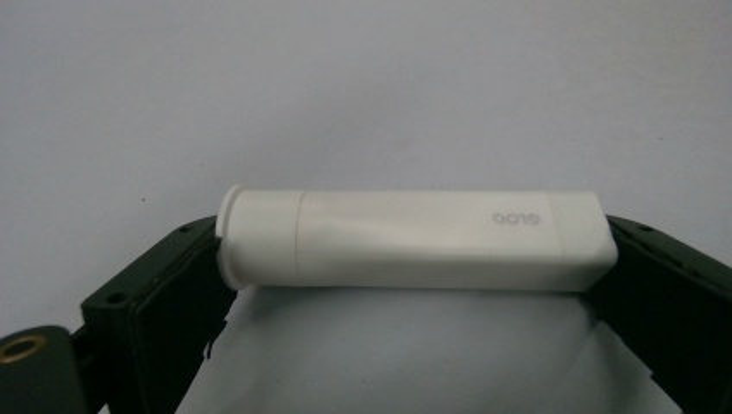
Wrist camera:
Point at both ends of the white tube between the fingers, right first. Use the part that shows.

(615, 247) and (216, 236)

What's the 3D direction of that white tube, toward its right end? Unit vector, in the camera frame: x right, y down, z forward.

(1.00, 0.02, -0.06)

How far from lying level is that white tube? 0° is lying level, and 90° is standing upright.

3 degrees

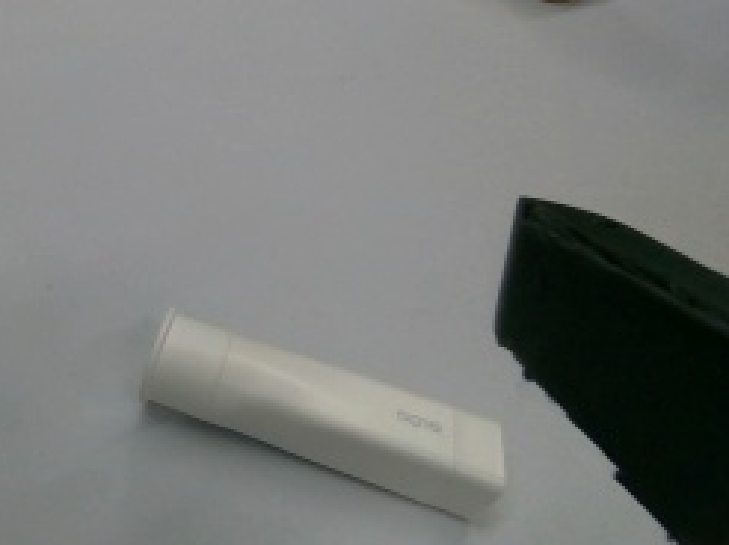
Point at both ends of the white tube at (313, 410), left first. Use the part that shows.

(153, 351) and (503, 481)

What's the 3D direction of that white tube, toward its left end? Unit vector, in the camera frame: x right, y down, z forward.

(-0.92, -0.31, -0.22)

